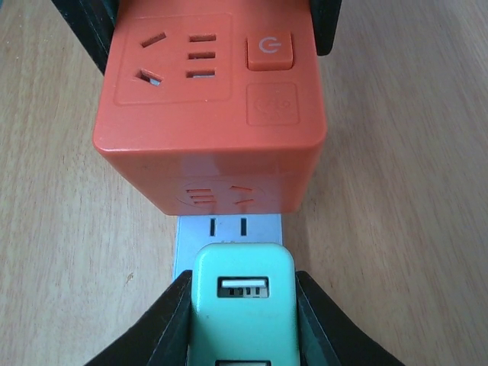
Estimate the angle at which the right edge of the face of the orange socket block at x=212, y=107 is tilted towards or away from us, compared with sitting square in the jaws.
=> towards by 3°
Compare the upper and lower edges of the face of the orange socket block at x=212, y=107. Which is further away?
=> upper
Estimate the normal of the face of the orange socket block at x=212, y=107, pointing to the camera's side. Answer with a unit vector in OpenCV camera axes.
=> x=-0.06, y=-0.36, z=-0.93
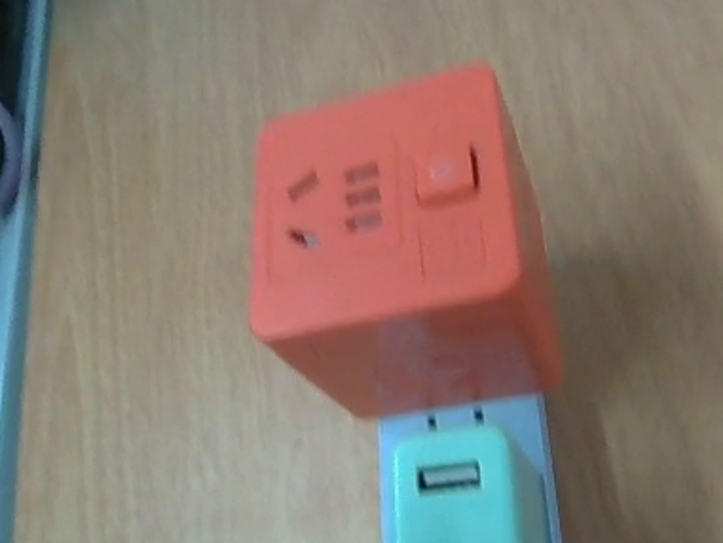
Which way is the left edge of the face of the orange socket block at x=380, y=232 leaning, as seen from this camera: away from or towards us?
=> away
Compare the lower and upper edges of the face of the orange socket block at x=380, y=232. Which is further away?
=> upper
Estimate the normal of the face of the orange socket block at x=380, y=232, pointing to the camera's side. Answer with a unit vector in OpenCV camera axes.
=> x=-0.36, y=-0.46, z=-0.81
